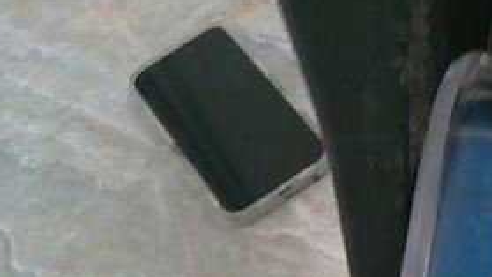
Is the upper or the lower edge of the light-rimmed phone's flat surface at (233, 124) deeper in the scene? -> The upper edge
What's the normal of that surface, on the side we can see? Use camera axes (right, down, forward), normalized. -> [-0.39, -0.65, -0.65]
